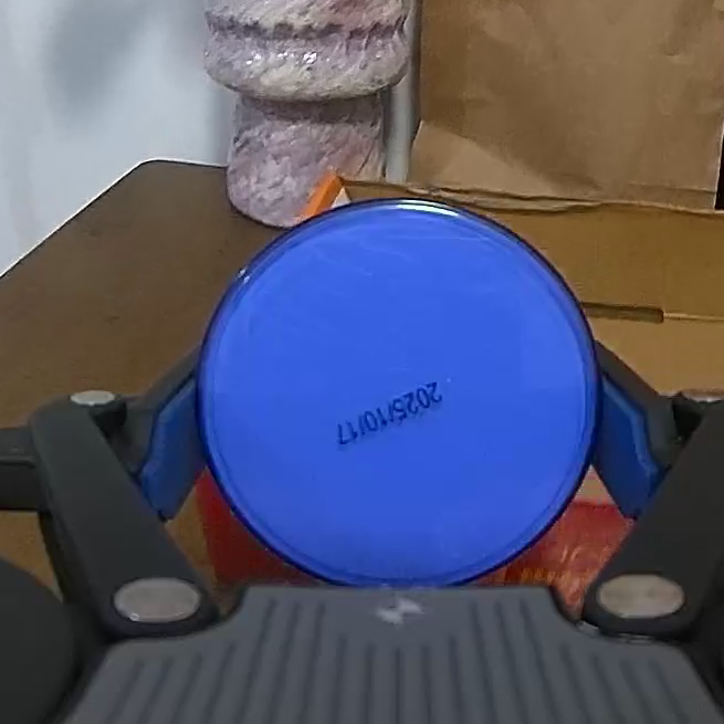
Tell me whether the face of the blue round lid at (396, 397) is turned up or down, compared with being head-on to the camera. Down
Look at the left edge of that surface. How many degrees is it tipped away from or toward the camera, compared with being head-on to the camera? Away by 1°
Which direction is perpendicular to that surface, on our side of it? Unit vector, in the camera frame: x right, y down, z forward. x=-0.06, y=0.10, z=-0.99
